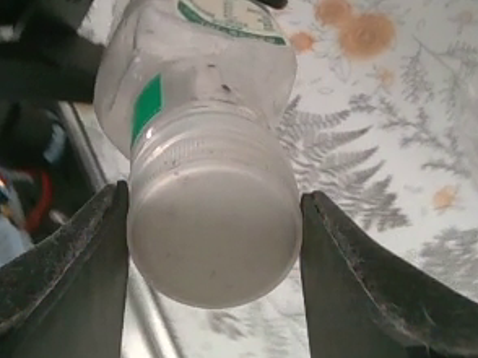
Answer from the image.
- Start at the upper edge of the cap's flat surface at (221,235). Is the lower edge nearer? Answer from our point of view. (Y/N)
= N
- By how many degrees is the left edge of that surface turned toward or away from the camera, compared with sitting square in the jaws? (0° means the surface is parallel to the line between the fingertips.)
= 1 deg toward.
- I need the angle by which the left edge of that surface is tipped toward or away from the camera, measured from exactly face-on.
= 0 deg.
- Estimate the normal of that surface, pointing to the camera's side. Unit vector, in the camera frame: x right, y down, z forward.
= [0.03, 0.50, -0.87]
